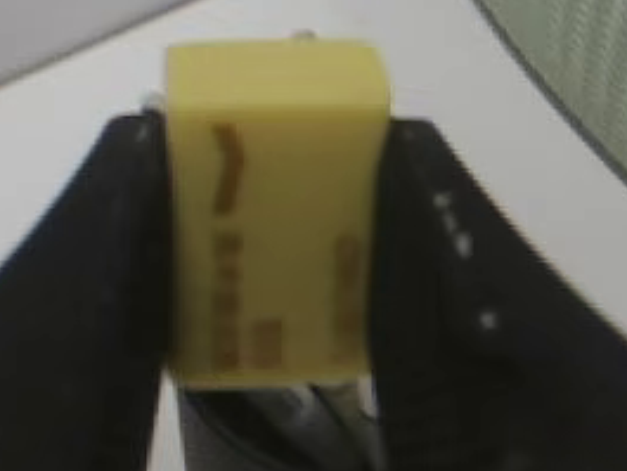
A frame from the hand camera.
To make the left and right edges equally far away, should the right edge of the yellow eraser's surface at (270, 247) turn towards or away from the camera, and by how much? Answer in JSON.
{"turn": "towards", "degrees": 8}
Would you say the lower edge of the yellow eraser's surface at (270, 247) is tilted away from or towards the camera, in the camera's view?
away
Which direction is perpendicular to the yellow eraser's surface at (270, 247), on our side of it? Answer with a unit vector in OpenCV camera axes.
[0.14, 0.58, -0.80]
